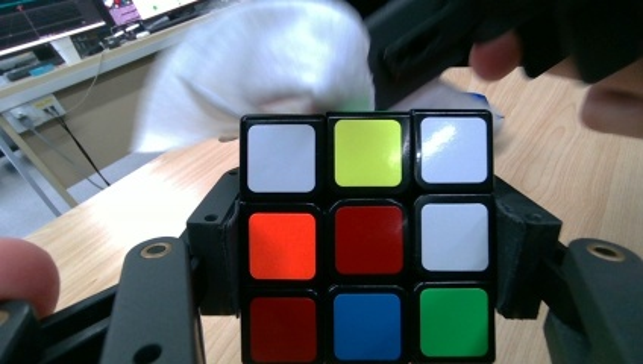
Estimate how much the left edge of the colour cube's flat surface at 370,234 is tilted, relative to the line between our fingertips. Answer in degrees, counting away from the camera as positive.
2
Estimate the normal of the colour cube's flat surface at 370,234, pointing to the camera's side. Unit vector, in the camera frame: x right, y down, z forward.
(-0.04, -0.03, -1.00)
